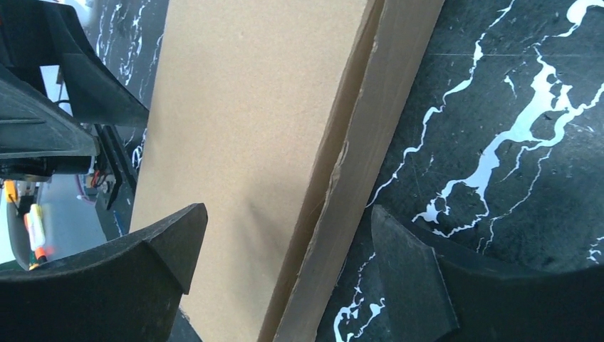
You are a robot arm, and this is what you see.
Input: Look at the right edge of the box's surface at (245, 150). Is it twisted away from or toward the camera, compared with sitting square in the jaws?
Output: toward
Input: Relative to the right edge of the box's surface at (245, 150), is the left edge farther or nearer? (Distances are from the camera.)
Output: farther
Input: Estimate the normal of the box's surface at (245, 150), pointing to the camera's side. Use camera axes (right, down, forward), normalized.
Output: (-0.65, -0.01, -0.76)
